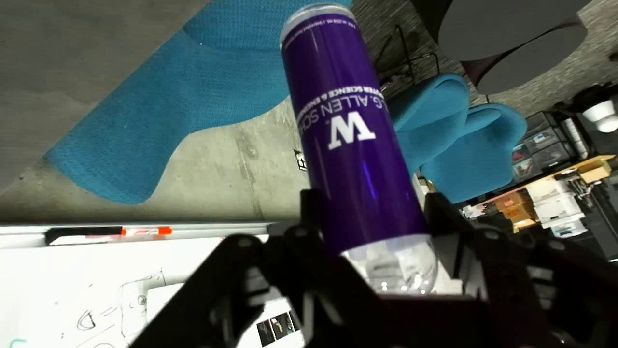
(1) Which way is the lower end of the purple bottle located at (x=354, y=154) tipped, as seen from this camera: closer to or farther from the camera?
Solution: closer to the camera
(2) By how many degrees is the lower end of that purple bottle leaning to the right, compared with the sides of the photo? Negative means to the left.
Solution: 17
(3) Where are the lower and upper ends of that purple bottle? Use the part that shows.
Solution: (x=400, y=300) and (x=308, y=5)
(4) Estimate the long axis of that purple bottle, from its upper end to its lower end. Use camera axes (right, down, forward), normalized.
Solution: [0.23, 0.90, -0.36]
